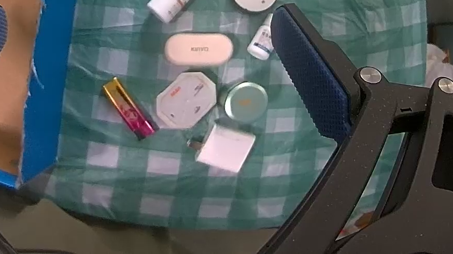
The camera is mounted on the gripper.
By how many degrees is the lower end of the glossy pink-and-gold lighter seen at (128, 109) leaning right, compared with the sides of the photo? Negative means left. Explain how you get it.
Ends: lower (149, 136); upper (107, 82)
Result: 38
